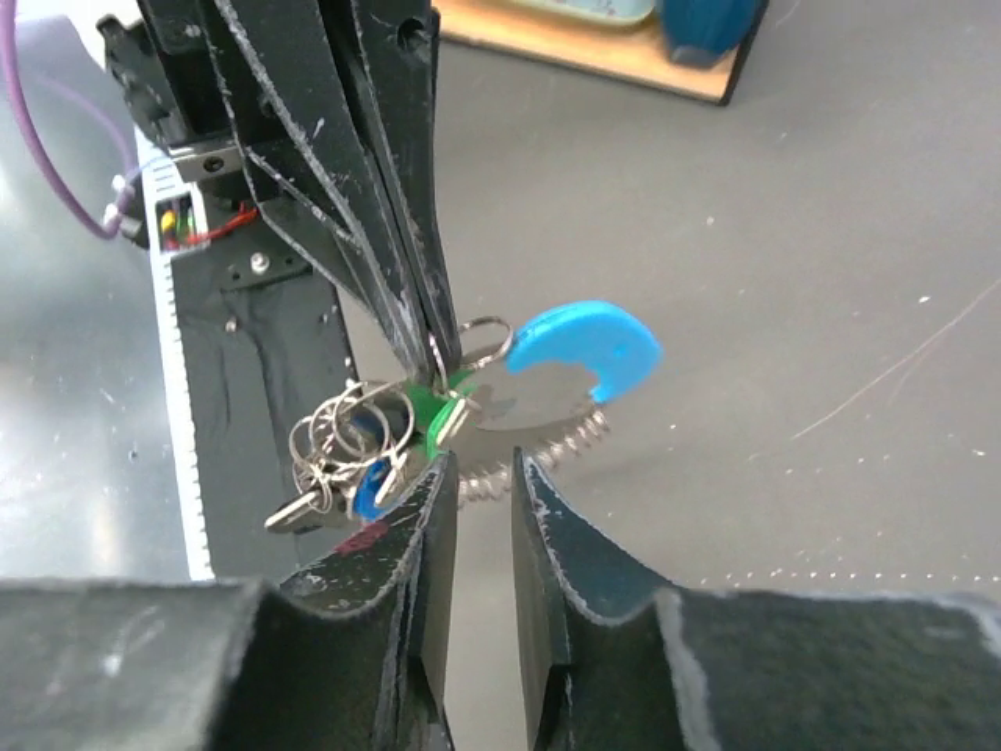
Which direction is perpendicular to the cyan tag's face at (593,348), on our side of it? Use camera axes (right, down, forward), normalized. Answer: x=0.44, y=0.58, z=-0.68
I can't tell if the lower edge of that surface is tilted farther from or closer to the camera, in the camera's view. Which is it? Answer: Farther.
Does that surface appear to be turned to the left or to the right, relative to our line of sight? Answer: Right.
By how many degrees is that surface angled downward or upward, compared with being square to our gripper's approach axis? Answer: 10° up.
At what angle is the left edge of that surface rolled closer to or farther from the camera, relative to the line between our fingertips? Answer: 26° closer.
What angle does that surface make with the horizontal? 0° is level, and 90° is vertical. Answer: 66°.
